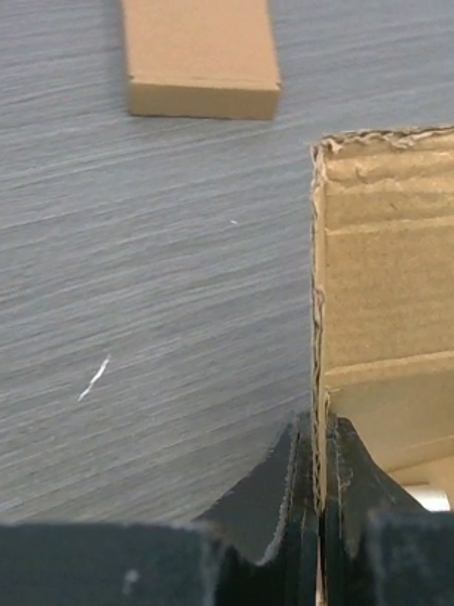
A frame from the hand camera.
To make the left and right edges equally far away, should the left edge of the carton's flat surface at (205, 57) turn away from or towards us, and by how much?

Turn it away from us by 7°

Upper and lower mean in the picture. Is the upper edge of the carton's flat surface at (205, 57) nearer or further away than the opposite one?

Further away

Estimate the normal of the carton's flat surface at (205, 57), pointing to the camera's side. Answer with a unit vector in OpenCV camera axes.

x=0.08, y=-0.41, z=-0.91

